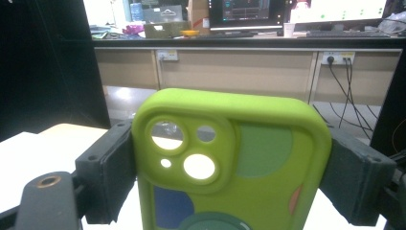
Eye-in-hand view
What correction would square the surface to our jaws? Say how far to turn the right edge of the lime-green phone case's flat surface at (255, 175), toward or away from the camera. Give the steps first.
Normal (right, down, forward): (-0.09, 0.30, -0.95)
Line between the fingertips: (1.00, 0.01, 0.01)
Result: turn it away from the camera by 5°
